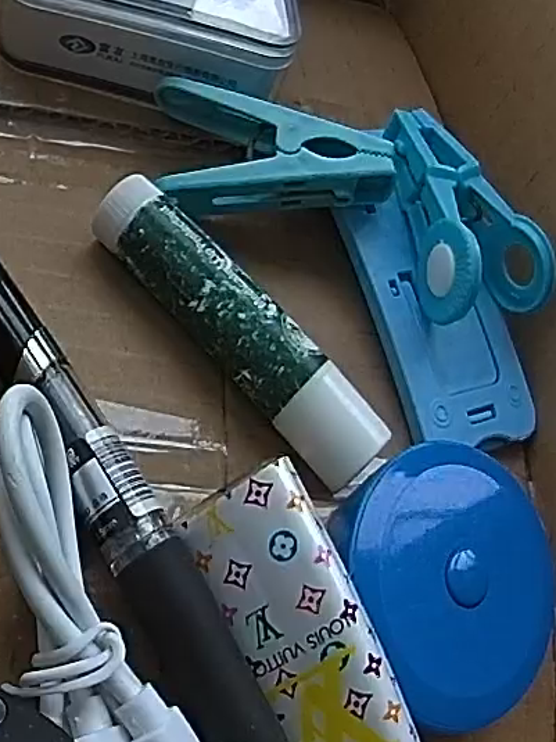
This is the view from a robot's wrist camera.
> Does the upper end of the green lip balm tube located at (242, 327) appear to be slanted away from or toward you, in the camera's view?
away from me
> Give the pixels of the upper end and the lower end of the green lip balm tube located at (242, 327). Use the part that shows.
(108, 193) and (364, 470)
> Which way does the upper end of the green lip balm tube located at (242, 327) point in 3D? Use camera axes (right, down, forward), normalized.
x=-0.69, y=-0.71, z=0.09
